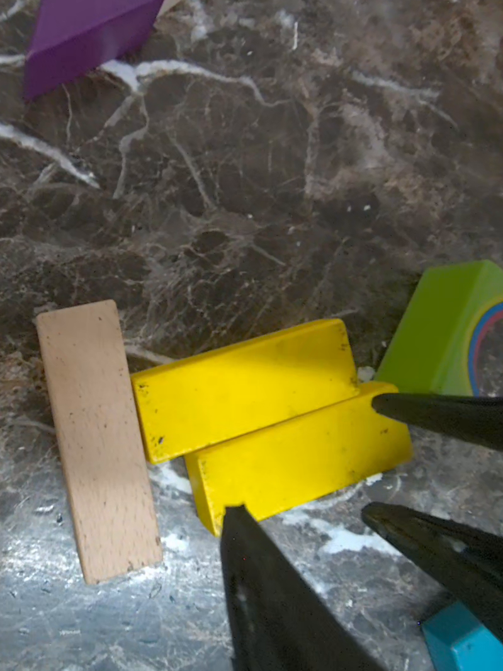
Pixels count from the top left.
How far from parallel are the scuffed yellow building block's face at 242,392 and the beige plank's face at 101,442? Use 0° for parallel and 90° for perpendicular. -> 0 degrees
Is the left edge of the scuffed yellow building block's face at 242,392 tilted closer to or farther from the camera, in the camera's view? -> closer
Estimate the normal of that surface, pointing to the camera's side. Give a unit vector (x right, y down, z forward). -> (0.51, 0.02, -0.86)
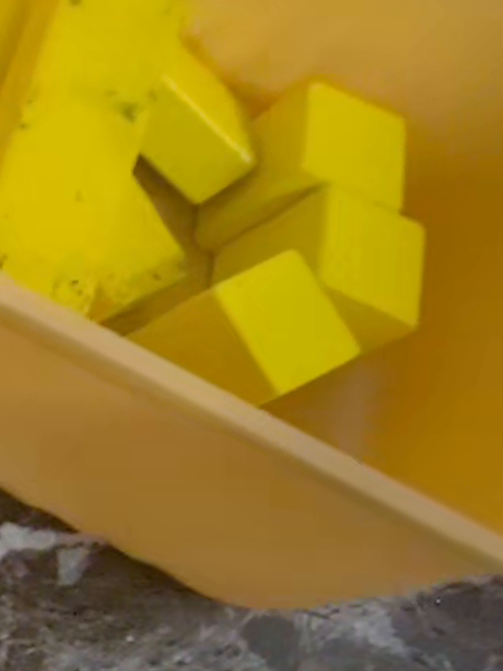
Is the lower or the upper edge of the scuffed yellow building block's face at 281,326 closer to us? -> lower
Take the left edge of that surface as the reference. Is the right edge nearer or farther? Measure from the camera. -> farther
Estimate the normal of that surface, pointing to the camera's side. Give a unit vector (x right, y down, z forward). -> (0.72, -0.40, -0.57)
